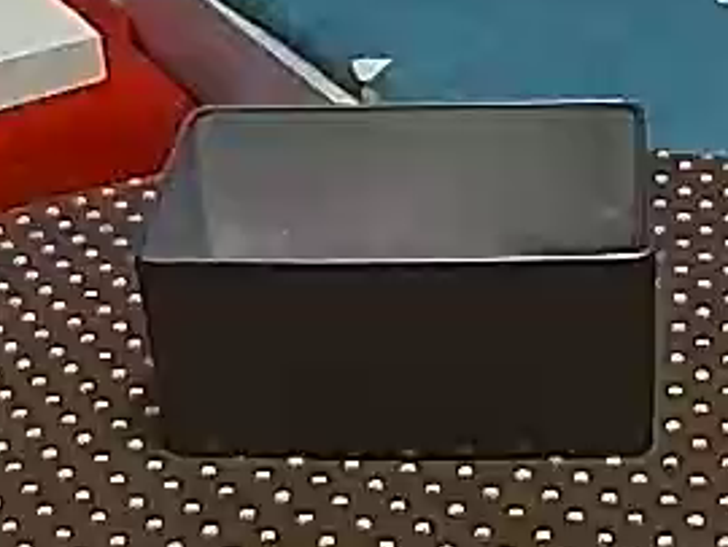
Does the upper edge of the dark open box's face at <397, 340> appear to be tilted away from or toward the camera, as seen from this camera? toward
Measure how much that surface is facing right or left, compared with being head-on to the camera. 5° left
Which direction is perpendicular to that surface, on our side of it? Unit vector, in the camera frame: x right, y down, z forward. (-0.10, 0.53, -0.84)
